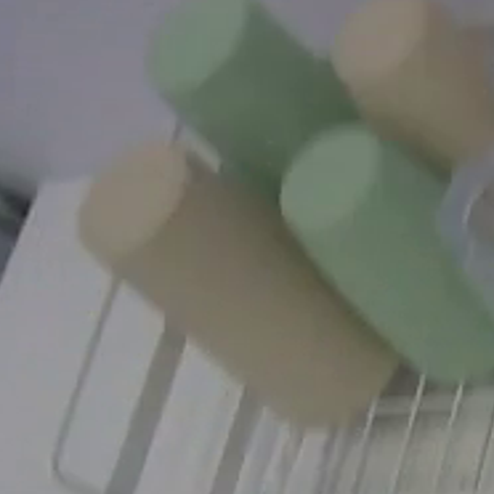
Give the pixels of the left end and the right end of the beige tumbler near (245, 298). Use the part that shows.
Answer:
(110, 165) and (362, 413)
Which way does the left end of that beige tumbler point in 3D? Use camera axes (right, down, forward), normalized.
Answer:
x=-0.60, y=-0.66, z=-0.45
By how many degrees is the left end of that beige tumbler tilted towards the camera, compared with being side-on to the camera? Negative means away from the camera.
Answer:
29
